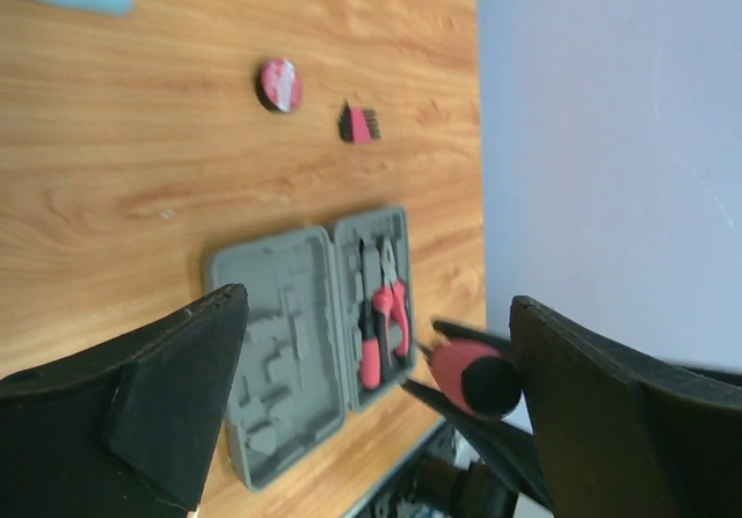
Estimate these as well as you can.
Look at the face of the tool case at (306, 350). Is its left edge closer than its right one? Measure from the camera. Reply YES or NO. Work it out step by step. Normal (right, down, forward): x=0.73, y=0.03, z=-0.68
Result: YES
